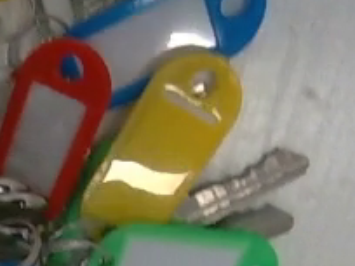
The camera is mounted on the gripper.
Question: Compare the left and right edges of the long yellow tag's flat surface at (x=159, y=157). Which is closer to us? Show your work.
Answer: Normal (right, down, forward): x=0.19, y=0.05, z=-0.98
Result: the left edge

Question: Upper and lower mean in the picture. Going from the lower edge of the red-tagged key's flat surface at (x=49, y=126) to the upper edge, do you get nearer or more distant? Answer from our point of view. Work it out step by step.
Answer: Normal (right, down, forward): x=-0.18, y=0.29, z=-0.94
Result: nearer

